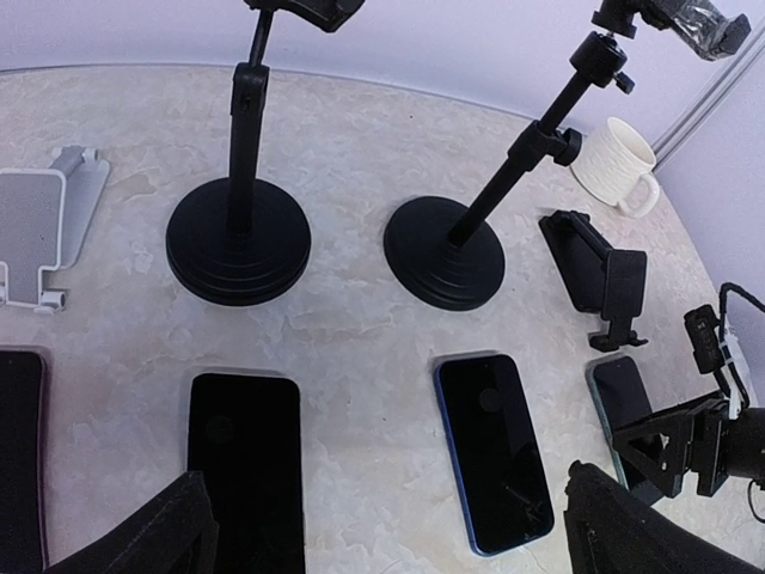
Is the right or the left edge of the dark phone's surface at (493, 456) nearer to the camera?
left
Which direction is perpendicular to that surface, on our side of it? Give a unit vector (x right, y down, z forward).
x=0.29, y=-0.48, z=-0.83
